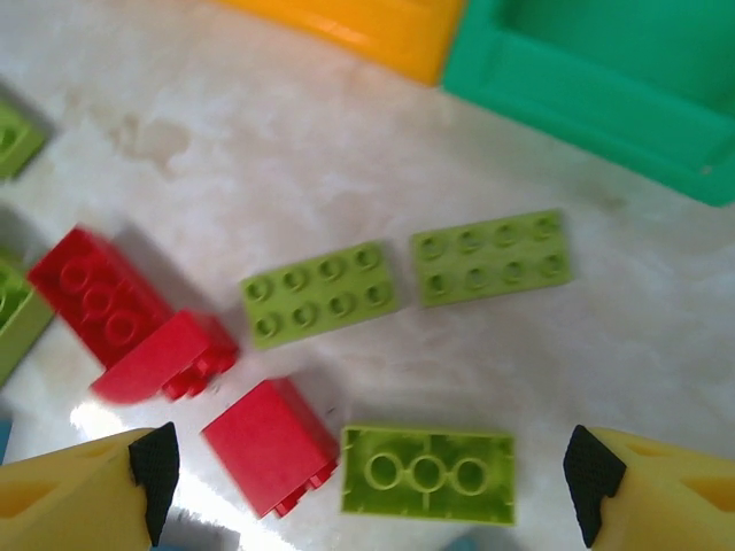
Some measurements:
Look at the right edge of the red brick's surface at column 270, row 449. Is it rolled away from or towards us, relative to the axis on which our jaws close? Towards us.
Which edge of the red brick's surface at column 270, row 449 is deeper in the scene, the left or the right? The left edge.
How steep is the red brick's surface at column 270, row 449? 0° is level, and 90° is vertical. 4 degrees.
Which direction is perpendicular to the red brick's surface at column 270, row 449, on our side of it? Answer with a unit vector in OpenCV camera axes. [-0.15, -0.19, -0.97]
